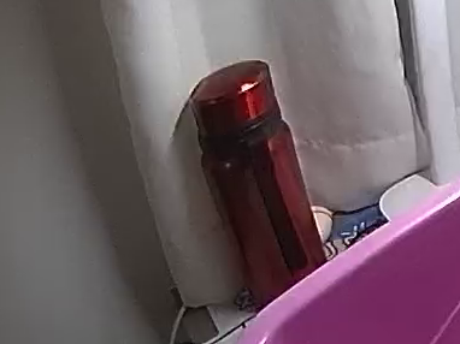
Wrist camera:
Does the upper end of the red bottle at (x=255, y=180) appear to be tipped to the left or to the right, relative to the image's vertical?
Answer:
left
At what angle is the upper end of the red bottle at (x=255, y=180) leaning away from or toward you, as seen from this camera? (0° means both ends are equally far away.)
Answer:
toward by 21 deg
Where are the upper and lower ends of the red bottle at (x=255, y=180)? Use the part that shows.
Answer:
(x=223, y=68) and (x=294, y=291)
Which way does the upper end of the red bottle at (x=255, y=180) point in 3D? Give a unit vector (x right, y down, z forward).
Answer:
(-0.35, -0.88, -0.33)
